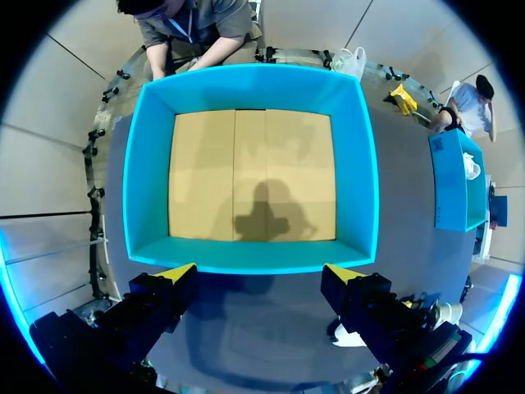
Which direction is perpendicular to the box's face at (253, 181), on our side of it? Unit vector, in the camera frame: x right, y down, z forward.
[0.01, -0.02, -1.00]
